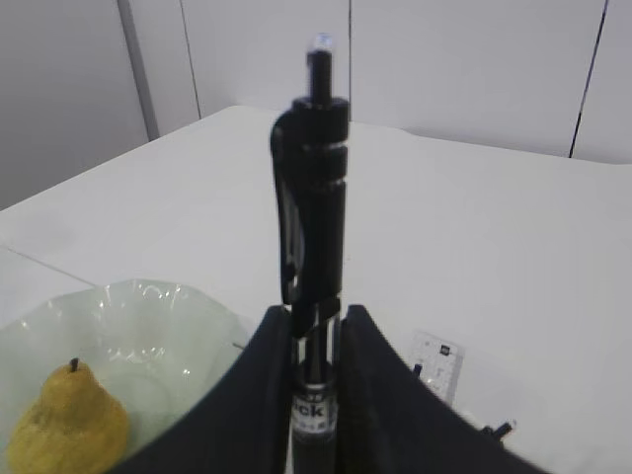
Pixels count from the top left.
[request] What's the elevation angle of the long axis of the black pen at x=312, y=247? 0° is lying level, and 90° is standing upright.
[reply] 83 degrees
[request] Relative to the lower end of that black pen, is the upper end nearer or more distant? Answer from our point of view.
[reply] nearer
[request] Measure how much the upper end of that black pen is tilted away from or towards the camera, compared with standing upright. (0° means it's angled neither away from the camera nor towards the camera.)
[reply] away by 6 degrees
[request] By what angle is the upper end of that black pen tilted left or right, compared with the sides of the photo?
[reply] left by 1 degree
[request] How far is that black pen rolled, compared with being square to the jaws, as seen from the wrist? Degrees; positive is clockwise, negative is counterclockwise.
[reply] -1
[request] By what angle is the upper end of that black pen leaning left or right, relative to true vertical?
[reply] right by 3 degrees
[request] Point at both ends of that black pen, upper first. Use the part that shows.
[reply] x=309, y=35 and x=316, y=473
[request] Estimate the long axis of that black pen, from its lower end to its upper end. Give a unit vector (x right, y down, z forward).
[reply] x=-0.01, y=-0.89, z=-0.45
